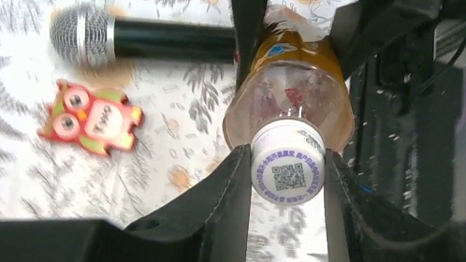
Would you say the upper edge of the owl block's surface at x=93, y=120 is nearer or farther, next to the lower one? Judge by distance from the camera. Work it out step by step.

Normal (right, down, forward): [0.15, -0.15, -0.98]
Result: farther

